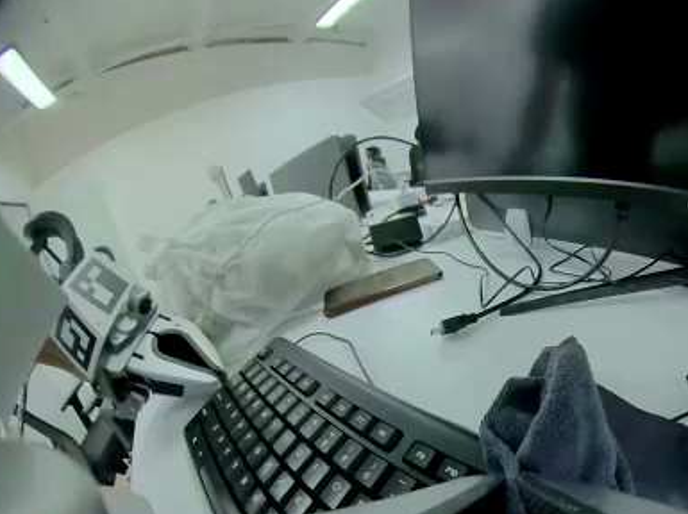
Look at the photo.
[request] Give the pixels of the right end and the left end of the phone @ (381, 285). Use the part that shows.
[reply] (439, 266) and (321, 306)
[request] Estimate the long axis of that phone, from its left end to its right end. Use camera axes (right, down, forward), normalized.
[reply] x=0.94, y=-0.32, z=-0.09
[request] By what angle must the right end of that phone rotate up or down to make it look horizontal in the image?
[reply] Turn it down by 19 degrees.
